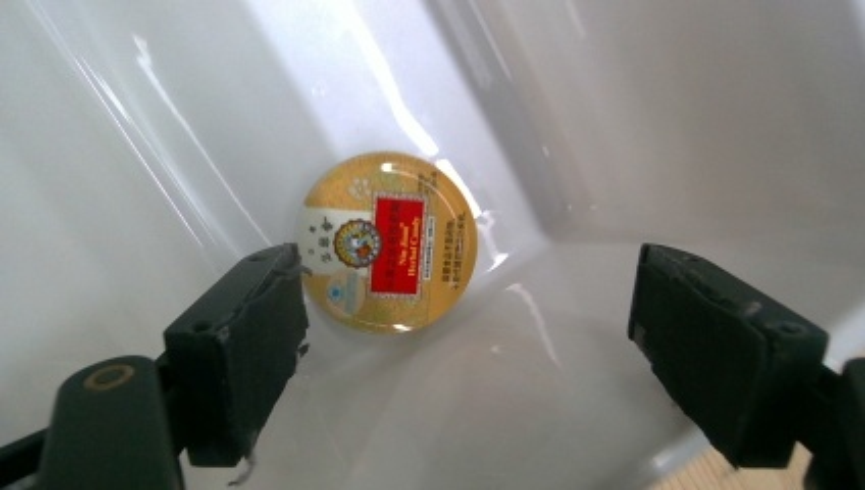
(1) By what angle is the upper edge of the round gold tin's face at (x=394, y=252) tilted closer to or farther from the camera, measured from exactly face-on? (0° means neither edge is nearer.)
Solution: closer to the camera by 8 degrees
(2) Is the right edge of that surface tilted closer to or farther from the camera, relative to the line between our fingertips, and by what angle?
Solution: farther from the camera by 8 degrees
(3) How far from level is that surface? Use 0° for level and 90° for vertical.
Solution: 1 degree
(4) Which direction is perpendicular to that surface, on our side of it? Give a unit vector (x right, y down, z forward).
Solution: (0.15, 0.11, -0.98)
